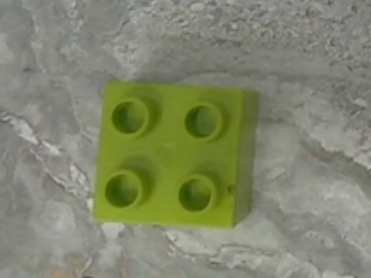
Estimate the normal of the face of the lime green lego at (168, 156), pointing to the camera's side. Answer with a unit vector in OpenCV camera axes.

x=-0.27, y=0.04, z=-0.96

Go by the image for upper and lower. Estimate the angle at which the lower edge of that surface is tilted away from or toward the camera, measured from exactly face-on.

4 degrees away

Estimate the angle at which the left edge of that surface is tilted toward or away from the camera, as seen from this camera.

17 degrees away

